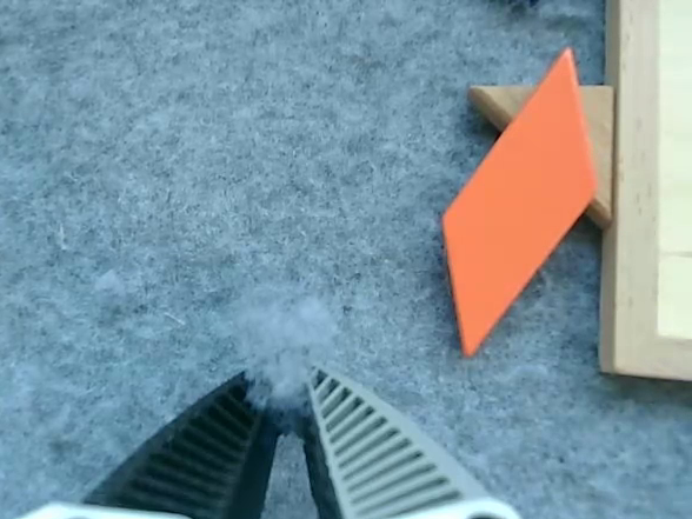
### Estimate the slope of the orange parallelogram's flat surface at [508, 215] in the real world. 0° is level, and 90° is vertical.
14°

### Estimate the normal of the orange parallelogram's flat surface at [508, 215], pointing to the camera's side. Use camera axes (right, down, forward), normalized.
x=-0.24, y=-0.06, z=-0.97

